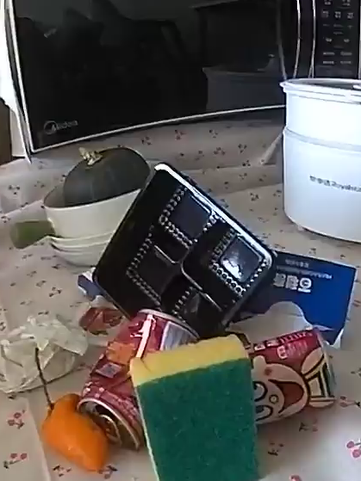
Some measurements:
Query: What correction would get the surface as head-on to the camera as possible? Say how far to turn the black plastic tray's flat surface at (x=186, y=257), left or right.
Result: Turn it right by 28°
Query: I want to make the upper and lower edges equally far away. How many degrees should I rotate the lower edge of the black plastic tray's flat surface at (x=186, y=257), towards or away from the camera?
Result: Turn it towards the camera by 4°
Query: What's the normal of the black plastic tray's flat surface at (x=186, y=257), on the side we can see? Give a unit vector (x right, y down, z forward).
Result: x=-0.47, y=0.03, z=-0.88
